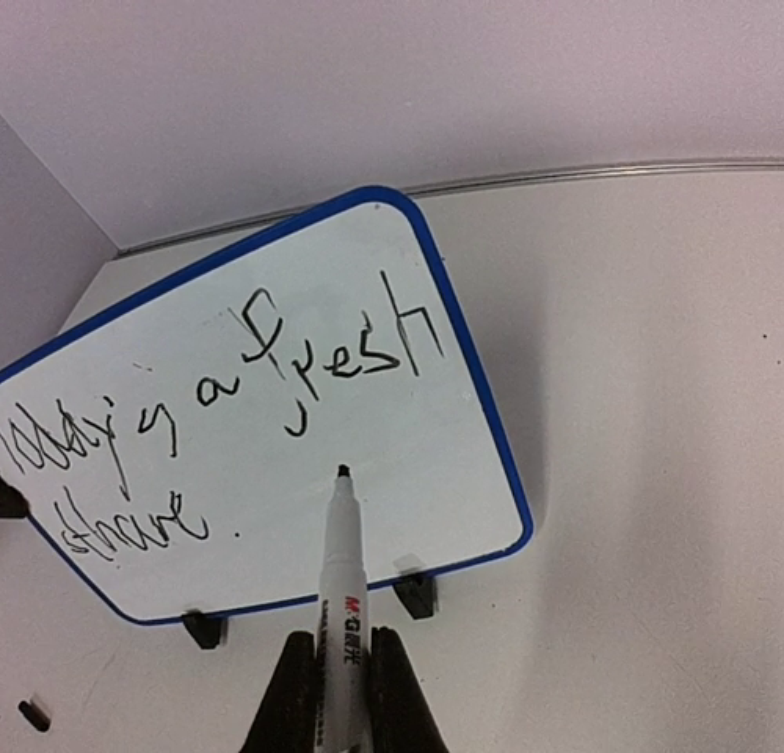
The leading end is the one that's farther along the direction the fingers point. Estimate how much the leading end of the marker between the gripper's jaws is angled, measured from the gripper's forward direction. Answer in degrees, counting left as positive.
0
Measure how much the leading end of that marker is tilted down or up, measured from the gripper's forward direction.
Up by 1 deg.
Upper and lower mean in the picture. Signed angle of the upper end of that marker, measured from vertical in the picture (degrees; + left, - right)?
0
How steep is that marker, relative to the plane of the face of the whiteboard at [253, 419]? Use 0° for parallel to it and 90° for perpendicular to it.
83 deg.
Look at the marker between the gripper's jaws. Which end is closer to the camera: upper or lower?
Lower.
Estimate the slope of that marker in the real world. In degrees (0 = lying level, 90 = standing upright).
21 deg.
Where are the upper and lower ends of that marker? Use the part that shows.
[343, 466] and [342, 752]
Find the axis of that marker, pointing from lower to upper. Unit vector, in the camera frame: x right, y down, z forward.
(-0.08, -0.45, 0.89)
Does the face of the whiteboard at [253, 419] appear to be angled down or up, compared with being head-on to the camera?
Down.
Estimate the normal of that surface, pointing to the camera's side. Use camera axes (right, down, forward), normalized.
(-0.01, 0.52, -0.86)
